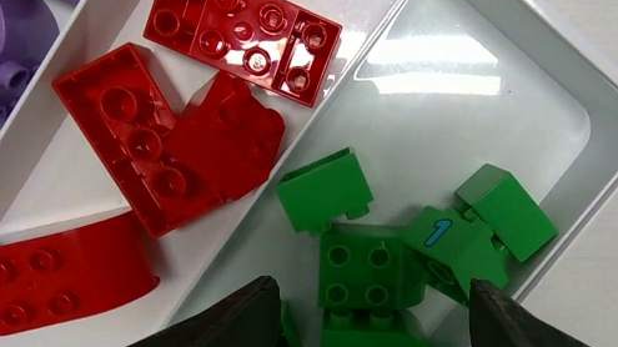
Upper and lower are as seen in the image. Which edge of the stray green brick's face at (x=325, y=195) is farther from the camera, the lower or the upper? lower
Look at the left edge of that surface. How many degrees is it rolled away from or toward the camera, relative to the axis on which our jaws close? 5 deg toward
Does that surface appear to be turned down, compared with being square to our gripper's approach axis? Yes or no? no
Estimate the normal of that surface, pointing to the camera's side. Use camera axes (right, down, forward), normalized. (-0.08, 0.13, -0.99)
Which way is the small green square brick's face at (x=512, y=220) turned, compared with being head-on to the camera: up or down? down
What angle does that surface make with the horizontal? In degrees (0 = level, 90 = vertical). 4 deg
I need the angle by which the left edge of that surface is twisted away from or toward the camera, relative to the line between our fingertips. 7 deg toward
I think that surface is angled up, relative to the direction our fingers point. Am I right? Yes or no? yes
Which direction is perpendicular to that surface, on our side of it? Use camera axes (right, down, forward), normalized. (-0.06, 0.07, -1.00)
